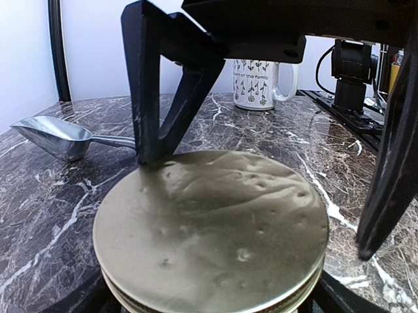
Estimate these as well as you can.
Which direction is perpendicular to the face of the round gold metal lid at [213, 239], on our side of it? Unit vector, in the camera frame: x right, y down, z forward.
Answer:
(-0.03, -0.87, -0.50)
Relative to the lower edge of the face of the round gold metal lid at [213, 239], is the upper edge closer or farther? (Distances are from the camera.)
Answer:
Farther.
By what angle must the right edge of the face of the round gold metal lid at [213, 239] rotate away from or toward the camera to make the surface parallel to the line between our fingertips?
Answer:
Turn it away from the camera by 1°.
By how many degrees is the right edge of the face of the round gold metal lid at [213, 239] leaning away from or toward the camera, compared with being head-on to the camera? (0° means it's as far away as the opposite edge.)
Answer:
Toward by 1°.
